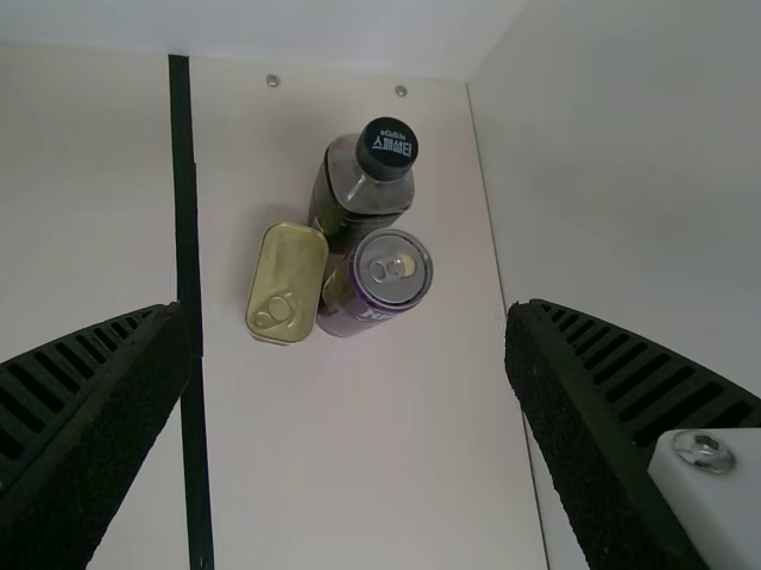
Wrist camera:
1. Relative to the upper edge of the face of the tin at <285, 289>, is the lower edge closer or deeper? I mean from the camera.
closer
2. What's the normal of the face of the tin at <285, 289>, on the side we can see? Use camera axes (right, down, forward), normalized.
x=0.27, y=-0.19, z=-0.94
